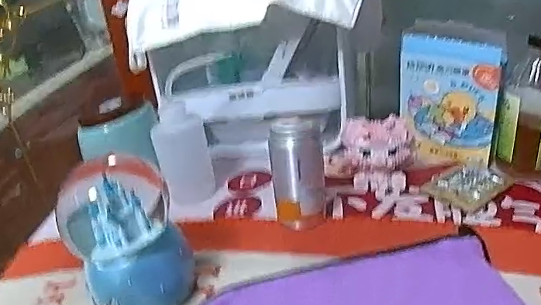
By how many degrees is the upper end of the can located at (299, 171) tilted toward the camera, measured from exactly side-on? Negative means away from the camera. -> 17
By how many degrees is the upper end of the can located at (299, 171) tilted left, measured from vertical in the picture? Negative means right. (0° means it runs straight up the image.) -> 2
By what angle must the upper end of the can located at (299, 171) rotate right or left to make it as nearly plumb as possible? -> Turn it 4 degrees left
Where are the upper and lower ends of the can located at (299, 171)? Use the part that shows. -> (297, 115) and (301, 227)
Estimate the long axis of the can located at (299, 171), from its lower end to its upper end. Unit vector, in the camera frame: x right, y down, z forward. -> (-0.07, -0.97, -0.25)
